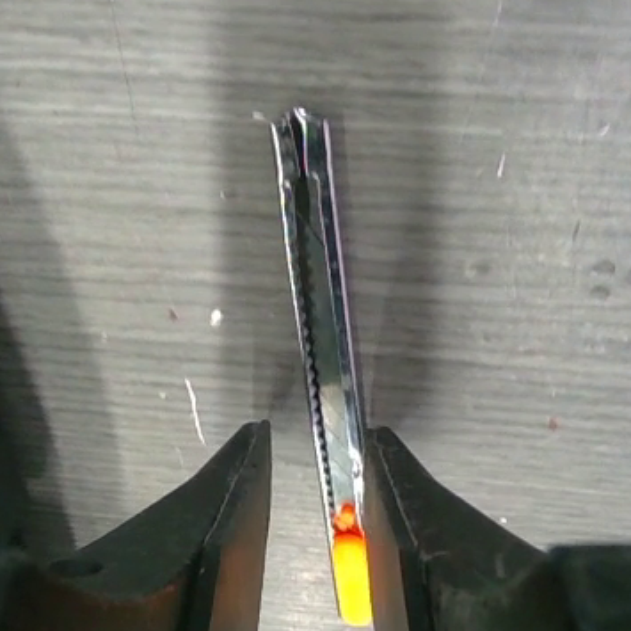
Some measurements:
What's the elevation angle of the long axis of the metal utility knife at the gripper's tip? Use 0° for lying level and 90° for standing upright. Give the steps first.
Ends: upper column 300, row 108; lower column 355, row 625
Axis, lower to upper (right, down, forward): [-0.10, -0.90, -0.42]
Up: [-0.11, 0.46, -0.88]
Result: 2 deg
